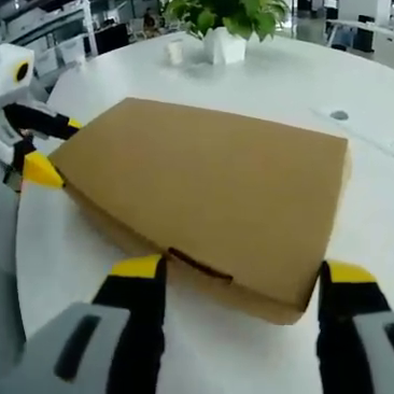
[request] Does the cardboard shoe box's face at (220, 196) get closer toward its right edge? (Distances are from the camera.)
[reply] Yes
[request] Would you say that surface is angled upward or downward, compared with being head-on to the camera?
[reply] Upward
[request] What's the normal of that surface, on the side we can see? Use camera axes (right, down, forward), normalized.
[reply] (-0.18, -0.65, -0.74)
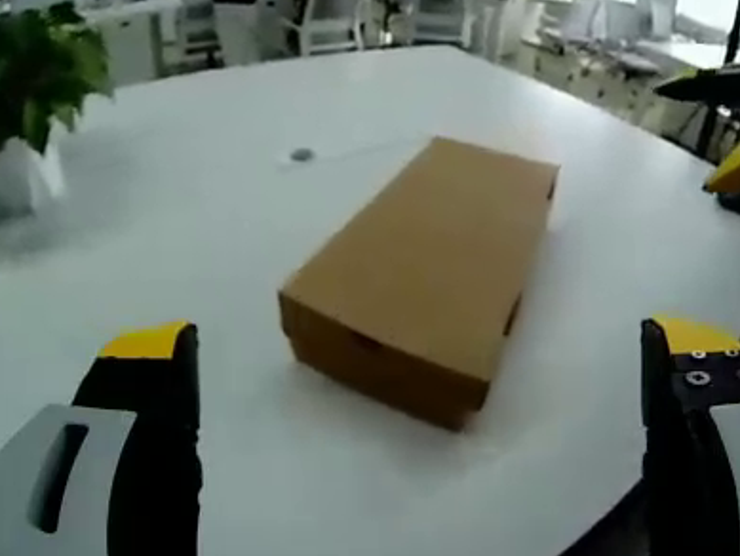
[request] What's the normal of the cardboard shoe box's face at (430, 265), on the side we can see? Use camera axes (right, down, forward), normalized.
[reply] (-0.01, -0.69, -0.72)
